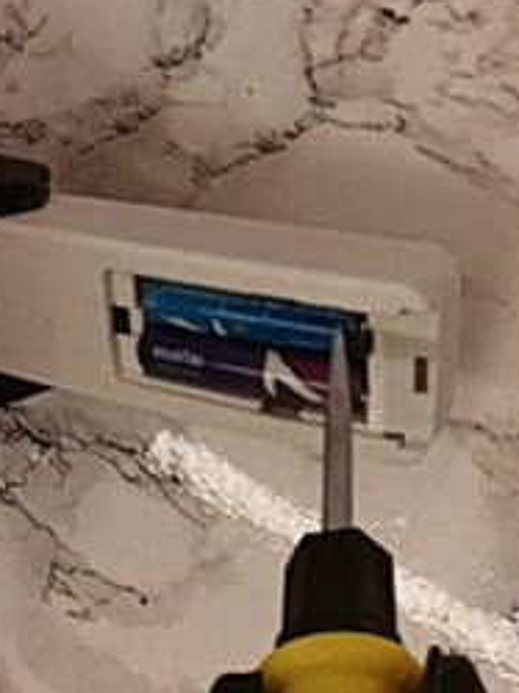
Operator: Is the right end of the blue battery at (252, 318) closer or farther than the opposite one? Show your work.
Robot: Ends: right (368, 336); left (137, 300)
Axis, left to right (right, down, forward): [0.92, 0.15, -0.36]
Result: Closer.
